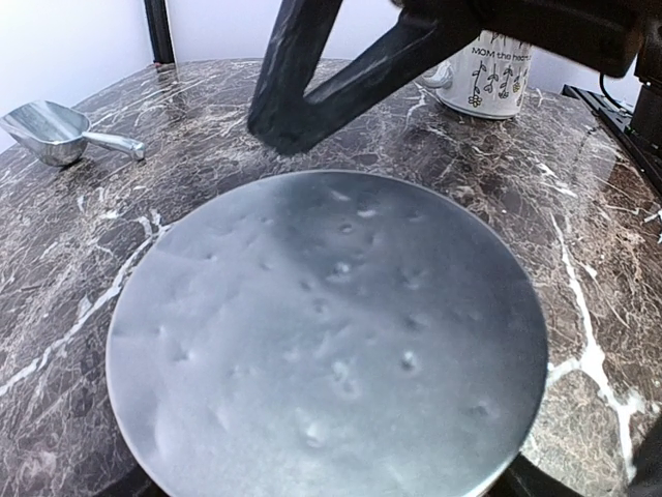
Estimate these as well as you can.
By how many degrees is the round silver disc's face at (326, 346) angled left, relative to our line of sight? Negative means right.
2
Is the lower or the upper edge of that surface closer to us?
Lower
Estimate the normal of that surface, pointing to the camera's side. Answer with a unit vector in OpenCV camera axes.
[-0.03, -0.69, -0.72]
